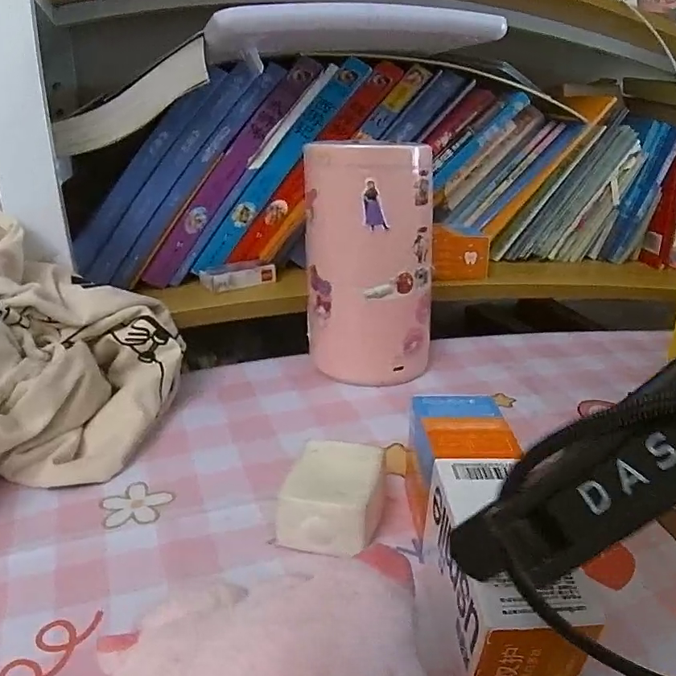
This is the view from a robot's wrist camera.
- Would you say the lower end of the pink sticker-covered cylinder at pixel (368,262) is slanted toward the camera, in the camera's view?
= no
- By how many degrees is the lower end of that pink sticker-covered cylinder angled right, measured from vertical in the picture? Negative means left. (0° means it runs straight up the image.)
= 0
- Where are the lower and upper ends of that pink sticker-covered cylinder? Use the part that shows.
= (367,386) and (367,140)
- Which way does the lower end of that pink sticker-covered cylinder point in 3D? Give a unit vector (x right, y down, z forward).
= [0.00, 0.93, 0.36]
